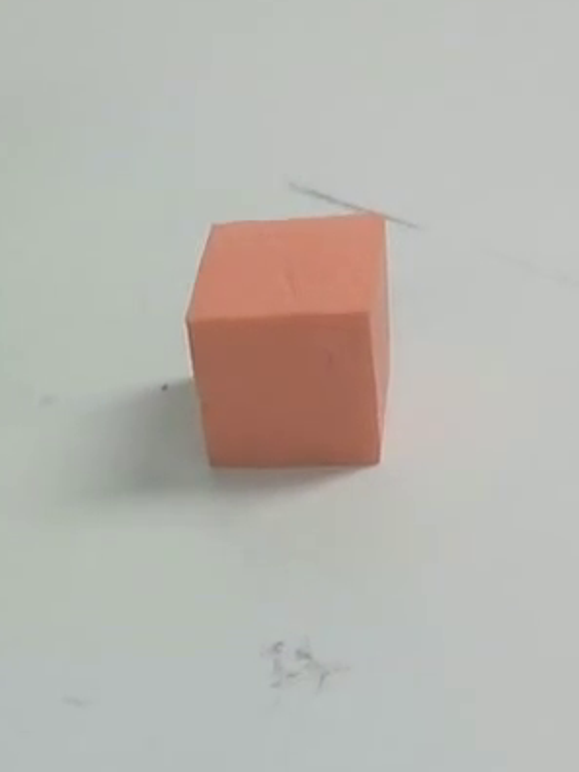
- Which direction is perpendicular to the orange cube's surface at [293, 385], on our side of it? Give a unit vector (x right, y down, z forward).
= [-0.08, 0.61, -0.79]
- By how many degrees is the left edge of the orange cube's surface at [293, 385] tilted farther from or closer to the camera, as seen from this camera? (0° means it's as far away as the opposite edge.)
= 6° farther
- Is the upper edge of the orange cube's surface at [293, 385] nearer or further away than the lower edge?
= nearer
